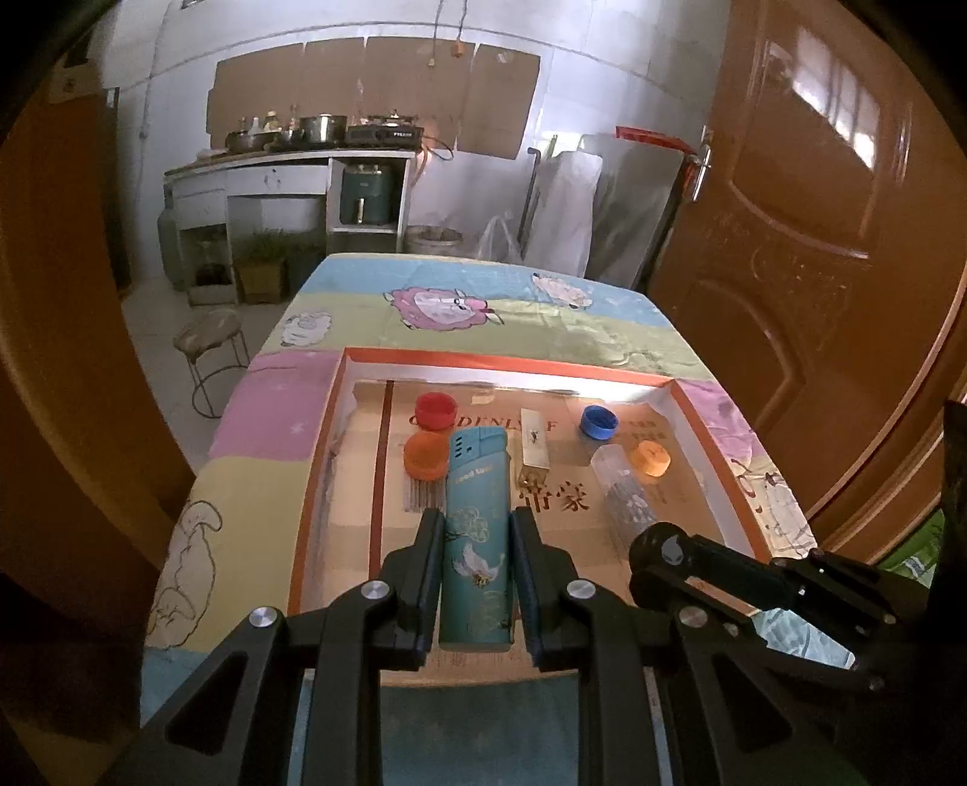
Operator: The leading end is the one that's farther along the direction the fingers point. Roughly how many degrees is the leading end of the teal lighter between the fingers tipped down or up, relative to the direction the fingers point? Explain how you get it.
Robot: Ends: upper (482, 425); lower (473, 651)
Axis, lower to upper (right, down, forward): x=0.03, y=-0.78, z=0.62
Fingers: x=-0.02, y=-0.19, z=0.98
Result: 41 degrees up.
